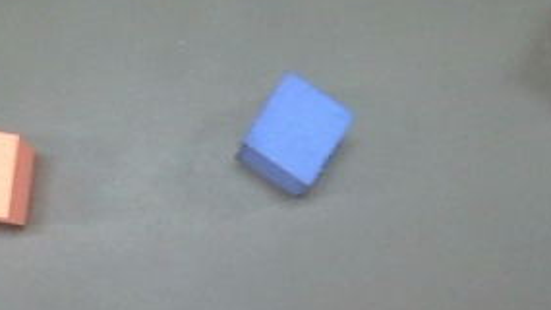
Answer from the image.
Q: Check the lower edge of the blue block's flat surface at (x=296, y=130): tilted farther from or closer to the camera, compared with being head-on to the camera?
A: closer to the camera
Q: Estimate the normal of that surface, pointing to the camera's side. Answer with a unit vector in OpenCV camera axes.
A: (0.10, -0.18, -0.98)
